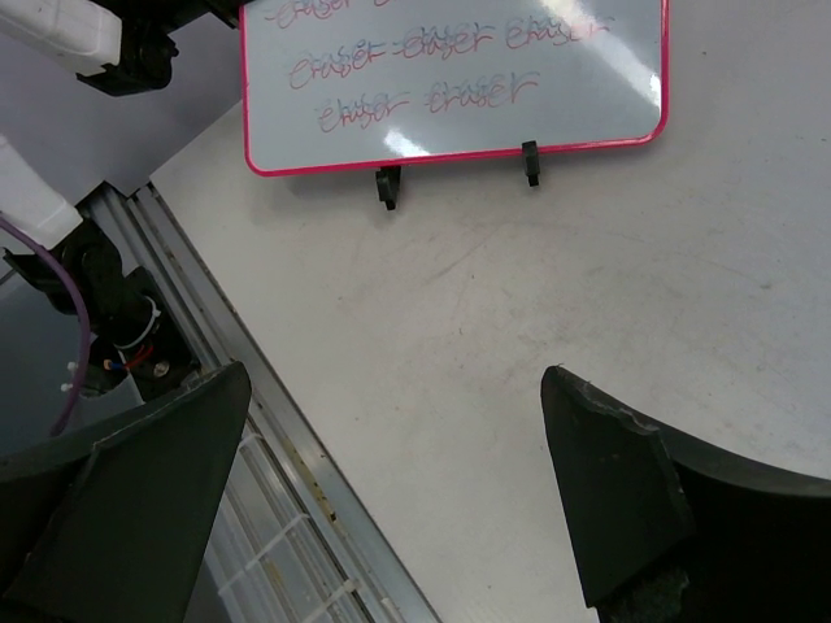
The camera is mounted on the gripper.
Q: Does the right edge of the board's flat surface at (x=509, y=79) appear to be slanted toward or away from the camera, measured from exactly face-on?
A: Toward the camera.
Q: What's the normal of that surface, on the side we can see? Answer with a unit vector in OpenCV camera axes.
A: (-0.36, 0.12, -0.93)
